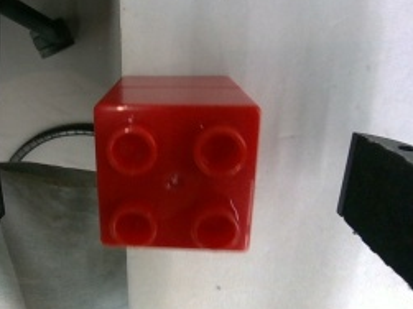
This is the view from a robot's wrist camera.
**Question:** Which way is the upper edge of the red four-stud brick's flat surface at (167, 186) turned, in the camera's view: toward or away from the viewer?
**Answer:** toward

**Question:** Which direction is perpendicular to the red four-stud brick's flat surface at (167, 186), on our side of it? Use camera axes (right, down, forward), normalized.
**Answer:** [0.11, 0.33, -0.94]

